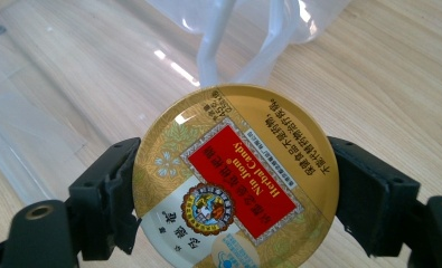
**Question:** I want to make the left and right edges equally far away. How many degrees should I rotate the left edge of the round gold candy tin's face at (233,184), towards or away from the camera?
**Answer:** turn it 5 degrees away from the camera

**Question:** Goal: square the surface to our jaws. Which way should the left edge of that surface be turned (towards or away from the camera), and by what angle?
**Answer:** turn it 1 degree towards the camera

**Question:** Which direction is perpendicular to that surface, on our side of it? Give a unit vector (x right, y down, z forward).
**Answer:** (0.04, -0.01, -1.00)

